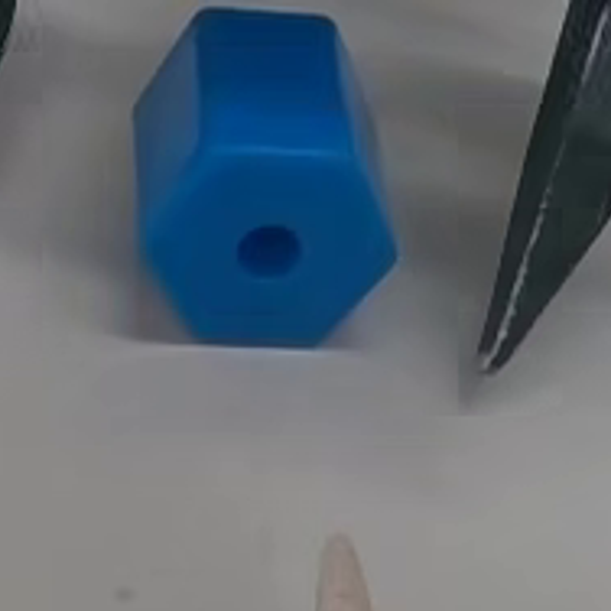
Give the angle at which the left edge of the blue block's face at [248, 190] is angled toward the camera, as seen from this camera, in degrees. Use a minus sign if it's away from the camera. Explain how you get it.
Normal (right, down, forward): (0.05, 0.61, -0.79)
Result: 1
